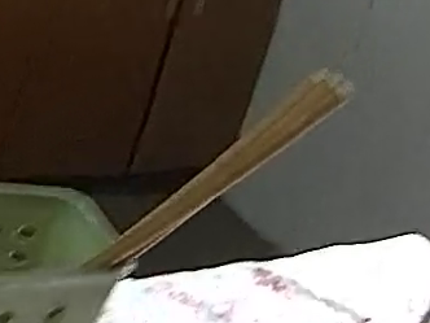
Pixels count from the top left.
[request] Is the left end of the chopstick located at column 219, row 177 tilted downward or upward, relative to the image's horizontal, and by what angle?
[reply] 38 degrees down
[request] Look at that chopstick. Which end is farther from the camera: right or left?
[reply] Left
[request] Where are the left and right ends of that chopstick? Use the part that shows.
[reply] column 89, row 274 and column 342, row 73
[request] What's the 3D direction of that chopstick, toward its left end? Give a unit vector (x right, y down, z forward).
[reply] (-0.75, 0.57, 0.33)
